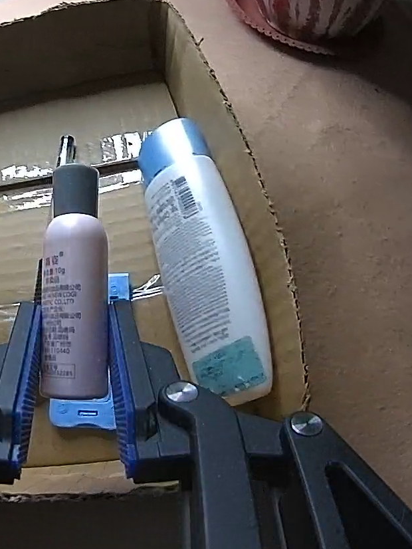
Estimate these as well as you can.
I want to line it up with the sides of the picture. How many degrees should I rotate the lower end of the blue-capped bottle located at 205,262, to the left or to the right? turn it 14° left
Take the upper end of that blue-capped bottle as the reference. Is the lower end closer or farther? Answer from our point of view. closer
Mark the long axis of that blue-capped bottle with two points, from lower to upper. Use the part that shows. 235,404 and 165,122
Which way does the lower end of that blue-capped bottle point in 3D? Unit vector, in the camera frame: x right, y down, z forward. x=0.23, y=0.92, z=-0.32
